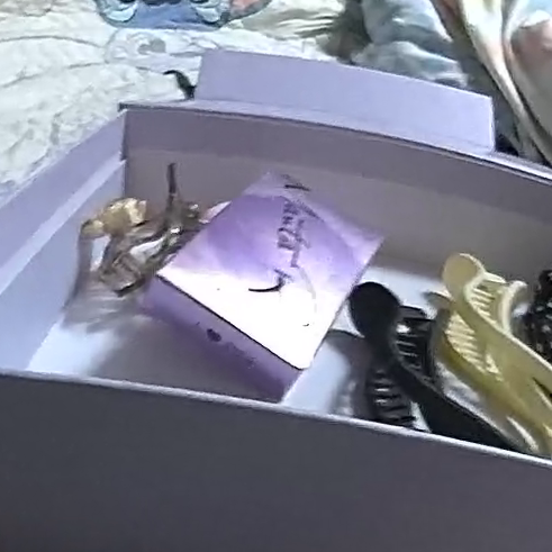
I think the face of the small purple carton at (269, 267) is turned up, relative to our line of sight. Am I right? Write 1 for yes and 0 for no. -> 1
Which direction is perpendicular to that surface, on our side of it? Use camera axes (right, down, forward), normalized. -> (0.40, -0.68, -0.62)
